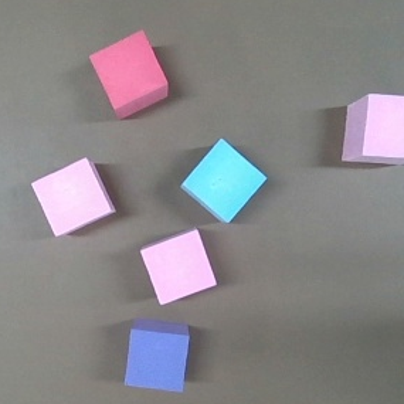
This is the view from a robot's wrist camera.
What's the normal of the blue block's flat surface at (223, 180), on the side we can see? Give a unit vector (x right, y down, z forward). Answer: (0.06, -0.02, -1.00)
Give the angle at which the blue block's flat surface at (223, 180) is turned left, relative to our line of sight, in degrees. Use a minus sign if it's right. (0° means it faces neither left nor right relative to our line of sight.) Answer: -6
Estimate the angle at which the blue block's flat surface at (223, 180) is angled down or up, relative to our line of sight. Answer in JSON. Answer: {"direction": "up", "degrees": 3}
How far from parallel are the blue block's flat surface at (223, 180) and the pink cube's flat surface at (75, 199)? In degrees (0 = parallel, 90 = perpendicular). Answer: 0°
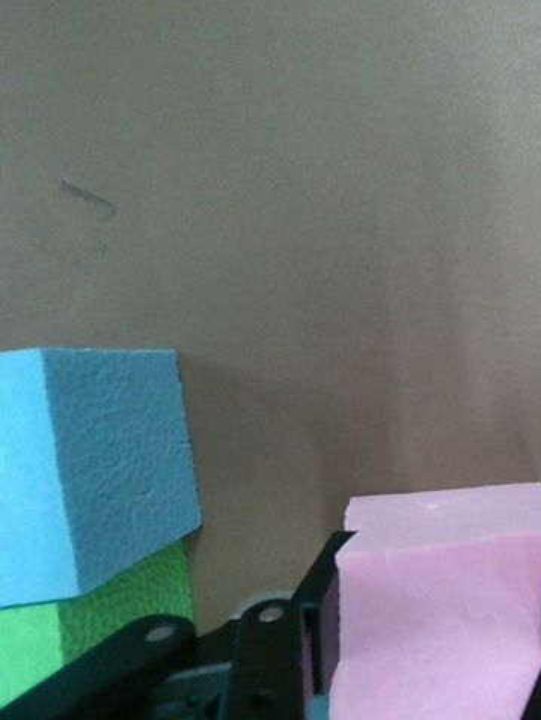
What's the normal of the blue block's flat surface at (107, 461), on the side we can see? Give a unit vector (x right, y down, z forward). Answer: (0.92, -0.16, -0.35)
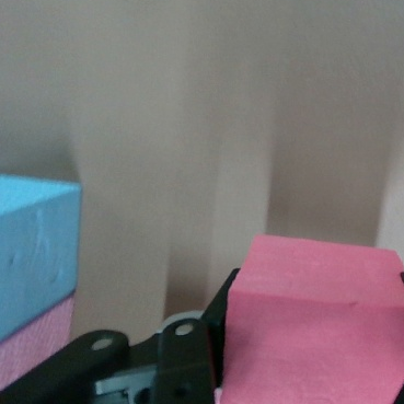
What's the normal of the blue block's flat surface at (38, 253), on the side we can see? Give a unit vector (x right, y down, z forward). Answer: (0.91, 0.17, -0.37)
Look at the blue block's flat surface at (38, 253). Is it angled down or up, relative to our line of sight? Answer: Down
